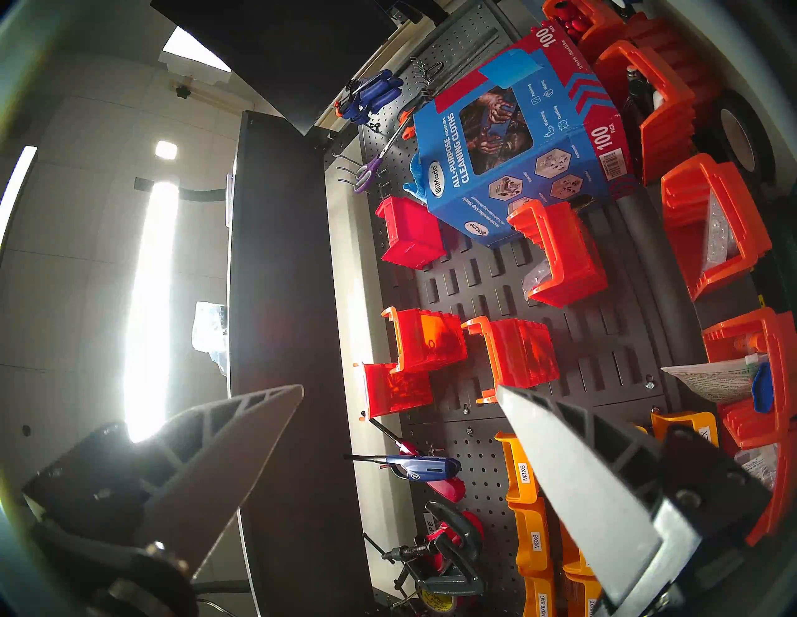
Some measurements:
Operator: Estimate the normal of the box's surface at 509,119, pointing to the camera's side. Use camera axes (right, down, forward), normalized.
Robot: x=-0.67, y=-0.13, z=-0.73
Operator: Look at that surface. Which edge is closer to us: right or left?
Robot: right
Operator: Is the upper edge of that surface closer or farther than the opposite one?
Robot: farther
